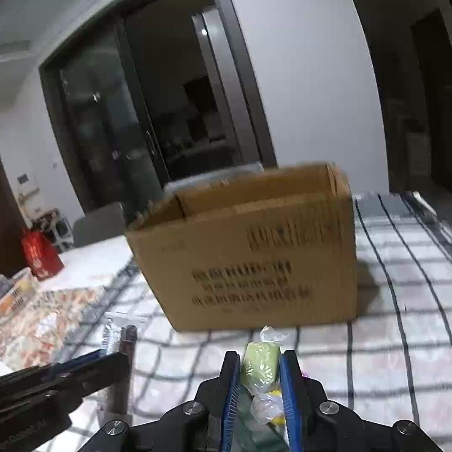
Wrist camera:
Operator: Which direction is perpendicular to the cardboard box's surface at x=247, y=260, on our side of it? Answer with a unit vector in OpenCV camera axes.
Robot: x=-0.25, y=0.44, z=-0.86
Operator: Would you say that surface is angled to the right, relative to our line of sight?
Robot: Nope.
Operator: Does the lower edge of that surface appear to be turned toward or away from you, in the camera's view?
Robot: Away.
